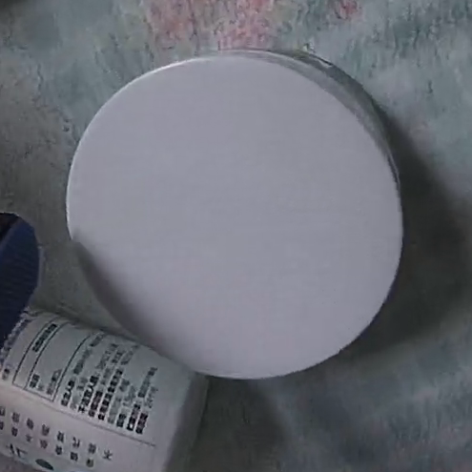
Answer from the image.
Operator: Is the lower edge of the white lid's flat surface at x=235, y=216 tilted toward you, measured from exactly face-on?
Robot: no
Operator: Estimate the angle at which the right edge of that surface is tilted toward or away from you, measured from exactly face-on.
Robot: toward by 12 degrees
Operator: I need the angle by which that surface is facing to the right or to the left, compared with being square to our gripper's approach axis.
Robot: left by 8 degrees
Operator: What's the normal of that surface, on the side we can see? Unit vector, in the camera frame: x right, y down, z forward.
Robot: [-0.20, 0.33, -0.92]
